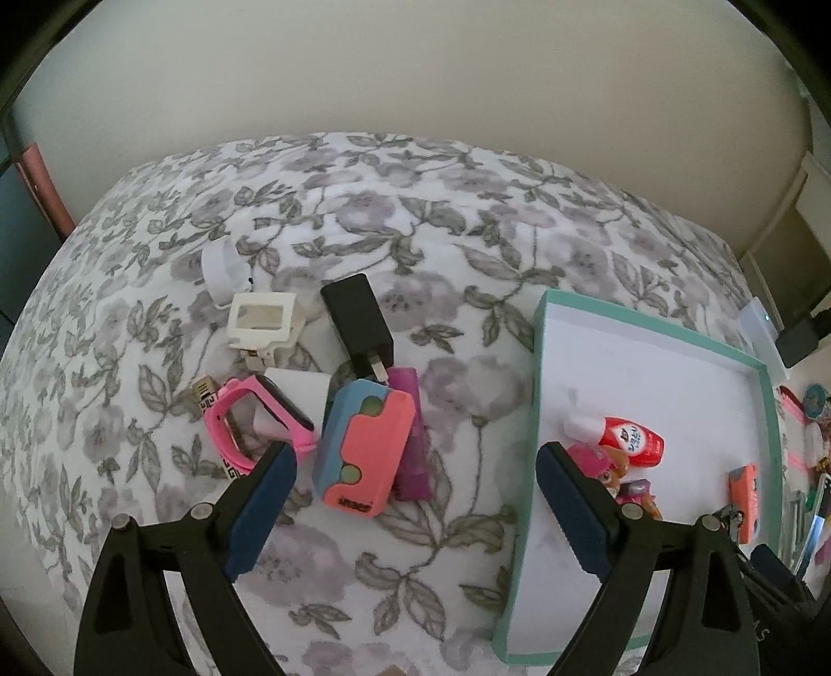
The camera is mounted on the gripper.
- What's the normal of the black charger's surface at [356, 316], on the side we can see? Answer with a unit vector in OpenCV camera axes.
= x=0.11, y=-0.42, z=-0.90
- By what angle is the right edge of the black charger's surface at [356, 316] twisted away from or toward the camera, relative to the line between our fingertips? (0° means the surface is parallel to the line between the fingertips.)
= 5 degrees away
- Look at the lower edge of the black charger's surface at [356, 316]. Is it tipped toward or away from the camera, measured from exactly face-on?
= Toward
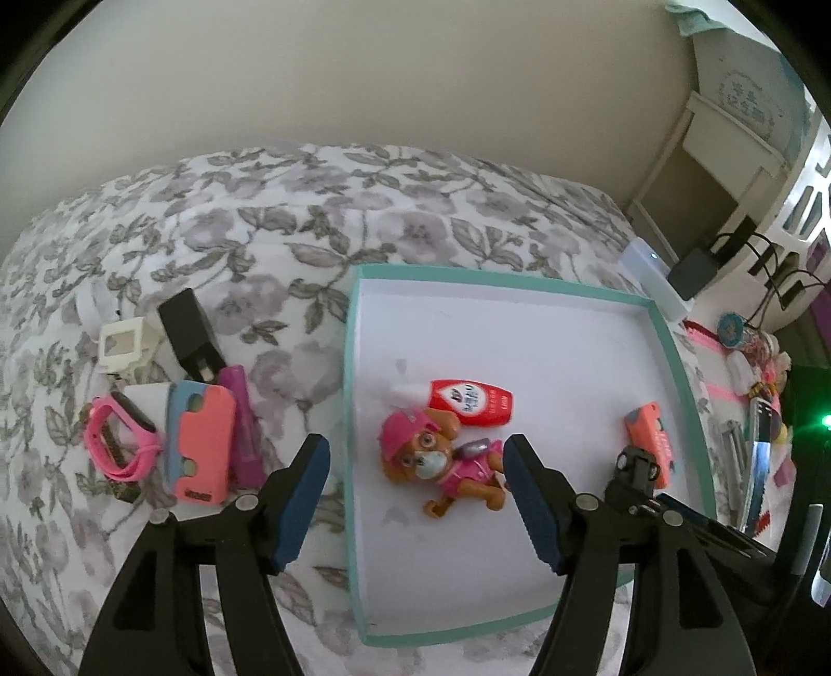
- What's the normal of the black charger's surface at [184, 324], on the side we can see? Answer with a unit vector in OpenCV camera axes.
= x=0.27, y=-0.46, z=-0.85
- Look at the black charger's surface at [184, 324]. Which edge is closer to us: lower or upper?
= Lower
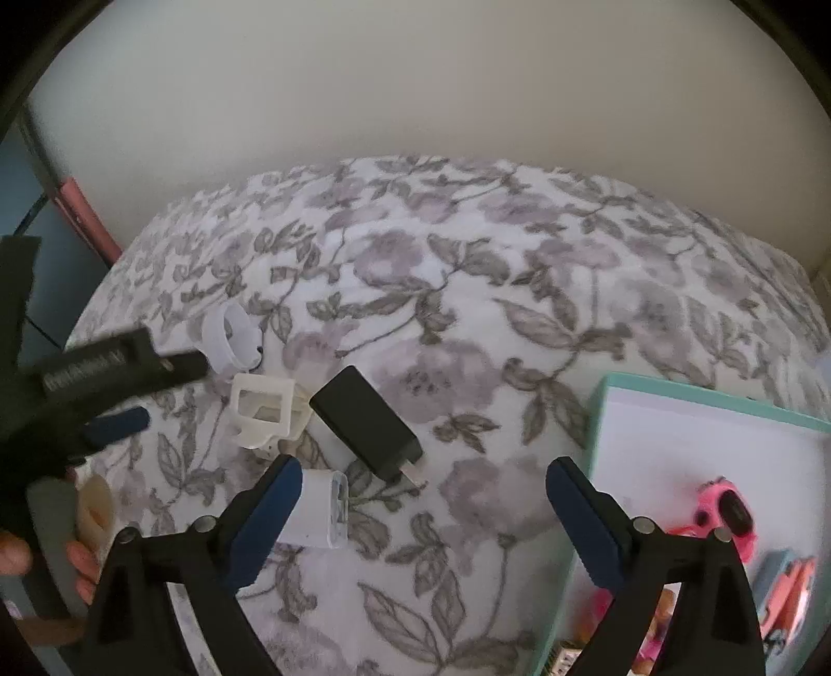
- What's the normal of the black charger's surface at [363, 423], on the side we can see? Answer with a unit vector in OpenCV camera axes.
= x=-0.07, y=-0.48, z=-0.87
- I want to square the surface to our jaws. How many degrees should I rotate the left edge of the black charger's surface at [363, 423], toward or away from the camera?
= Turn it 3 degrees toward the camera
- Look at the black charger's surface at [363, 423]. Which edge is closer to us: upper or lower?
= Lower
